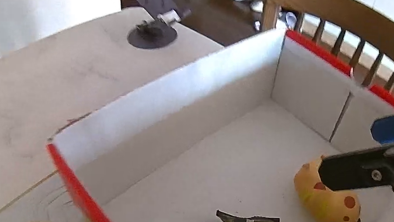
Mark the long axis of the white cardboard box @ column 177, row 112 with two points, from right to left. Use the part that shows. column 293, row 46 and column 67, row 184
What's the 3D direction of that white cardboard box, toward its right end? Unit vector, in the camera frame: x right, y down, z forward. (0.76, -0.47, 0.46)
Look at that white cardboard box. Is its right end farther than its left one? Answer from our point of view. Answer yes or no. yes
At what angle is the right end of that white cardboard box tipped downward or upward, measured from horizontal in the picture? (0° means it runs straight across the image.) 32° up
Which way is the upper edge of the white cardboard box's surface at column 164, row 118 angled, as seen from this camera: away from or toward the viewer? toward
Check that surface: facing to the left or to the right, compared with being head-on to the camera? right
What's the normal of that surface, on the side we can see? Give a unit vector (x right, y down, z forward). (0.65, 0.50, -0.57)
